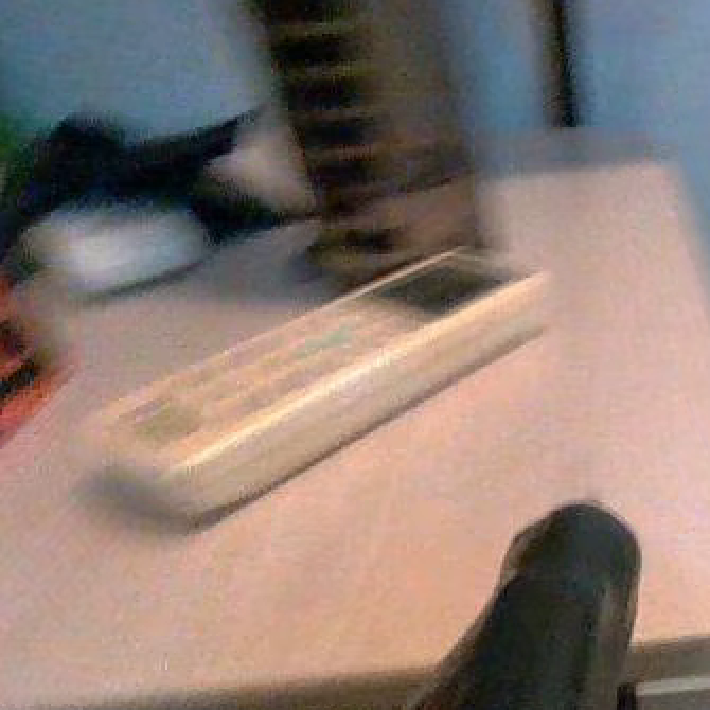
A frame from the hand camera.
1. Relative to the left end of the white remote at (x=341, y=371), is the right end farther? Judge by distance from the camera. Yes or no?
yes
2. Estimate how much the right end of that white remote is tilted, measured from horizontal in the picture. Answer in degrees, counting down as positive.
-28
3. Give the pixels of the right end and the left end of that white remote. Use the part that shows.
(x=540, y=267) and (x=113, y=491)
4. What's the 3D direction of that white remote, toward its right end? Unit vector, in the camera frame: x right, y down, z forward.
x=0.76, y=-0.42, z=0.50
